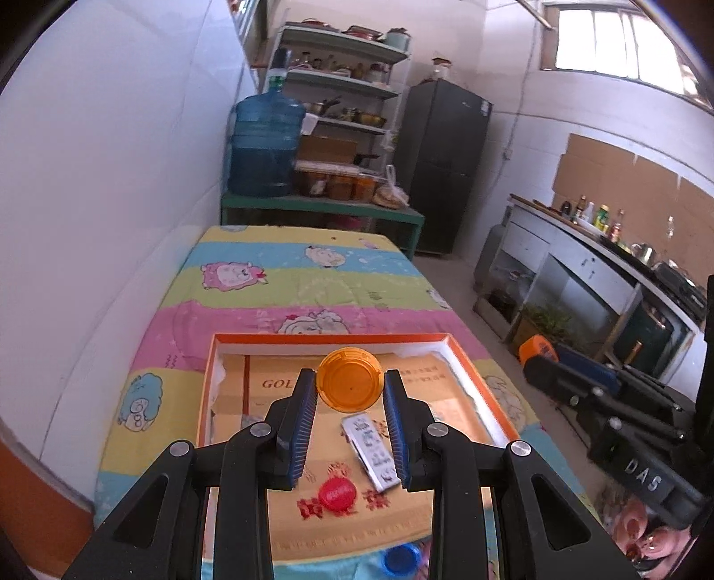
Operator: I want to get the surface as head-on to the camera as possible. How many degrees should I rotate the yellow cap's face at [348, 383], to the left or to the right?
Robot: 0°
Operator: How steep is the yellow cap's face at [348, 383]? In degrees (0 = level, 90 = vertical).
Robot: 53°
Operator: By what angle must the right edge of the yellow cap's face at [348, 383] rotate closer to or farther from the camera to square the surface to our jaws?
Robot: 0°
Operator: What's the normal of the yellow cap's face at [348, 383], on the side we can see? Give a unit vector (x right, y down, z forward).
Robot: (0.02, -0.15, -0.99)
